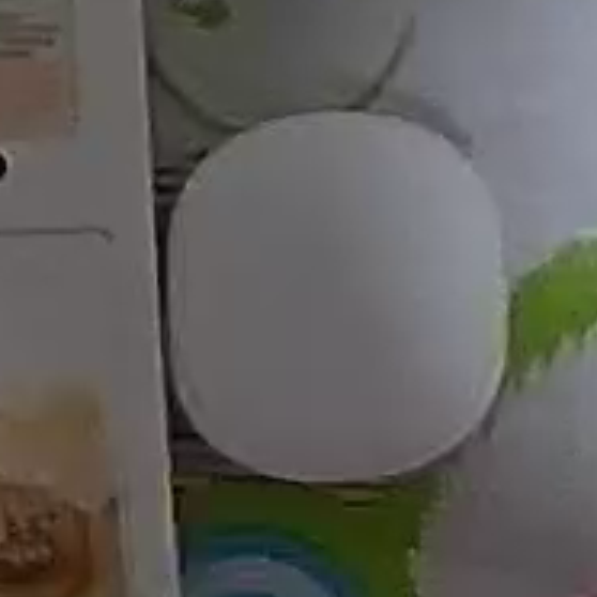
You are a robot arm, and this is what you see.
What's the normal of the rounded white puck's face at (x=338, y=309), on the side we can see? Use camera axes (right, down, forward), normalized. (0.00, 0.03, -1.00)
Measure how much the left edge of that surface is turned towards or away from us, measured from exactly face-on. 1° towards
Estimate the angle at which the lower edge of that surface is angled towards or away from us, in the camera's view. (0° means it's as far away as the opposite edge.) 2° away
